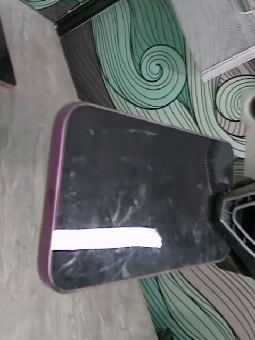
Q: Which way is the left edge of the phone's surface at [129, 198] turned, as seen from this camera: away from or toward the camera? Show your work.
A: Normal (right, down, forward): [0.74, 0.04, -0.67]
Result: Toward.
